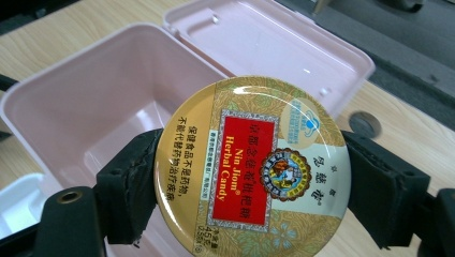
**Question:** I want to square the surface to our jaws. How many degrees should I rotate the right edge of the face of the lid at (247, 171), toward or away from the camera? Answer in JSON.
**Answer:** {"turn": "none", "degrees": 0}

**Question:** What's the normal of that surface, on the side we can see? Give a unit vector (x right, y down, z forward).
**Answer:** [0.01, -0.18, -0.98]

